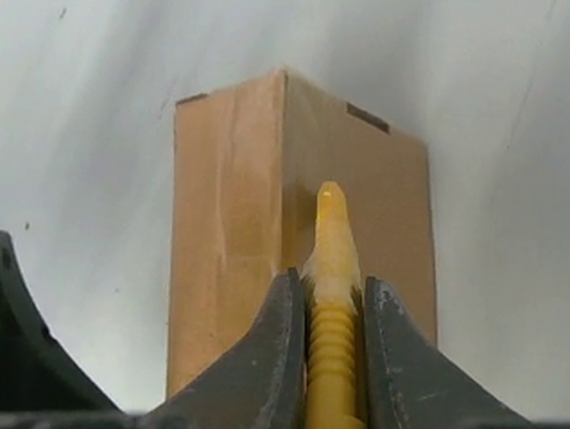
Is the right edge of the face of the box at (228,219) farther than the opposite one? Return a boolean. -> false
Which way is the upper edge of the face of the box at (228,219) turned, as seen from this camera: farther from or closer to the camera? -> farther
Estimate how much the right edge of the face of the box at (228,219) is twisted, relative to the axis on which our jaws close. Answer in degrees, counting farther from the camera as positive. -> -35
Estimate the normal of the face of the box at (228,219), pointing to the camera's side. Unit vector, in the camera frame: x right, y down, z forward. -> x=-0.65, y=-0.15, z=-0.74
